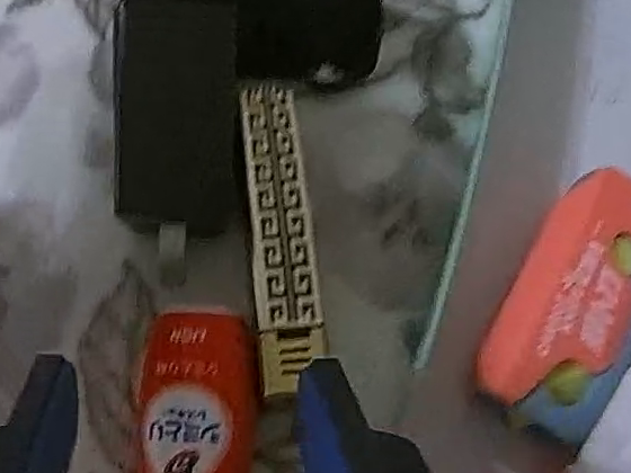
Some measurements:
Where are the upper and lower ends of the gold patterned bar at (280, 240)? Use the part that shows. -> (266, 84) and (292, 396)
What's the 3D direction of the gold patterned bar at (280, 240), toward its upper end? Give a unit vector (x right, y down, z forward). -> (-0.10, -0.94, 0.33)
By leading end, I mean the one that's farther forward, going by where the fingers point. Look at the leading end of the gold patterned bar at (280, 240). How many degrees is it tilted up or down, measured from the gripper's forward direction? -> up by 51 degrees
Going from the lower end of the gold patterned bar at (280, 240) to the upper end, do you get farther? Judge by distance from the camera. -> yes
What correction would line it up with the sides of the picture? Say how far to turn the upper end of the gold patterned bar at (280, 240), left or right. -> turn it right by 5 degrees
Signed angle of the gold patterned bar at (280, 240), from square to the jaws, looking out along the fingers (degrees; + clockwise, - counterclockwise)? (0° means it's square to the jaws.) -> -2
